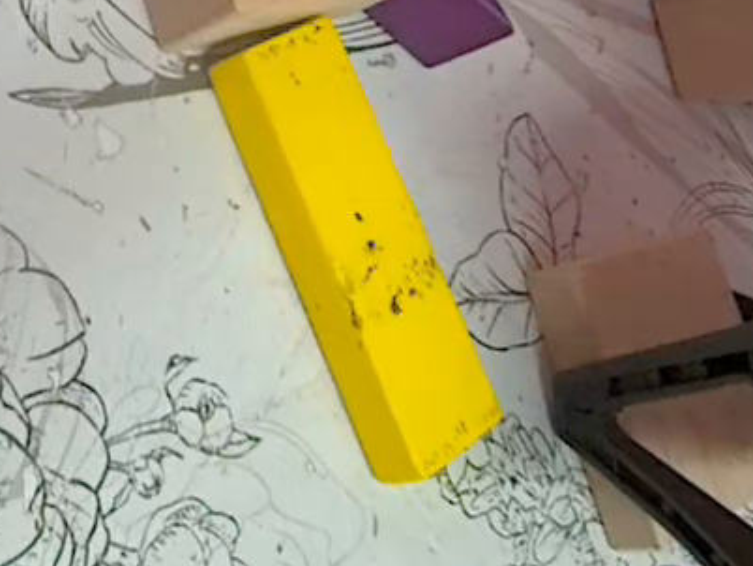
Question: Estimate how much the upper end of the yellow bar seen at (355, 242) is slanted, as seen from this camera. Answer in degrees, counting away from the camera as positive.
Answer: -7

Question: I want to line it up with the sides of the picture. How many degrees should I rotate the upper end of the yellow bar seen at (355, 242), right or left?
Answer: turn it 23 degrees right

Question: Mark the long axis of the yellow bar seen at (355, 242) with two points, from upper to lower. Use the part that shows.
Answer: (268, 39) and (451, 467)

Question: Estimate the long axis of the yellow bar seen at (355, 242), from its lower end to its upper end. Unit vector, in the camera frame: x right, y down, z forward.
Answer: (-0.39, -0.91, -0.15)

